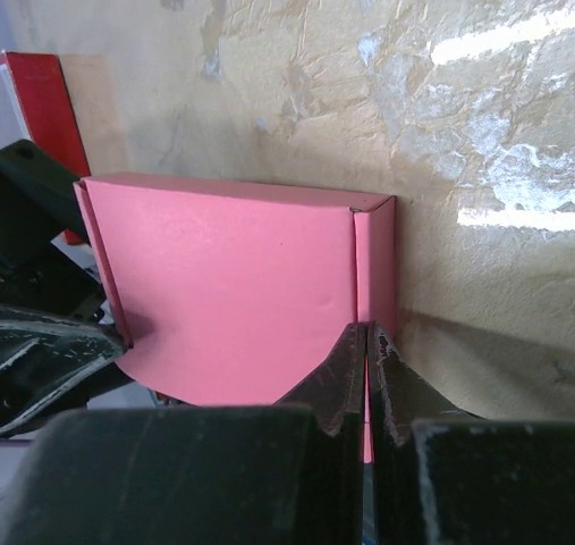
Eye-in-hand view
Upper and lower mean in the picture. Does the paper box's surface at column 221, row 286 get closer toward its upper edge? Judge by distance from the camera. Yes.
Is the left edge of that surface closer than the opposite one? No.
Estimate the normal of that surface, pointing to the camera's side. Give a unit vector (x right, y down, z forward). [-0.56, 0.38, -0.74]
